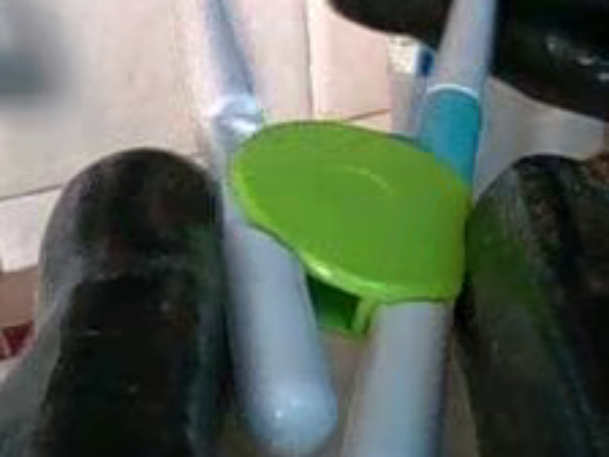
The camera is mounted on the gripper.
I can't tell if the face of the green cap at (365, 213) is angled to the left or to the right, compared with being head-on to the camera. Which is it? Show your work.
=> Normal (right, down, forward): x=0.21, y=-0.74, z=-0.64
Result: right
